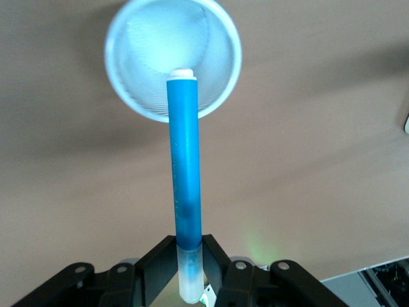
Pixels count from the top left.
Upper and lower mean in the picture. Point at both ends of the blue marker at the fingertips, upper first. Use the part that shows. <179, 68> and <193, 303>
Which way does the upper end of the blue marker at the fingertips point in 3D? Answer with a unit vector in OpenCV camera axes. (-0.04, -0.97, -0.24)
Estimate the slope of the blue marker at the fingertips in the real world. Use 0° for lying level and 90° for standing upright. 24°
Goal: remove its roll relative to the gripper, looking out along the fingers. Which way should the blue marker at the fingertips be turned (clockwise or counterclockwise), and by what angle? turn it clockwise by 2°
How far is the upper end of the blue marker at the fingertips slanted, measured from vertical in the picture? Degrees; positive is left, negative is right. 4
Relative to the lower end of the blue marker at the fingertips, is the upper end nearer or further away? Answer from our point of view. nearer
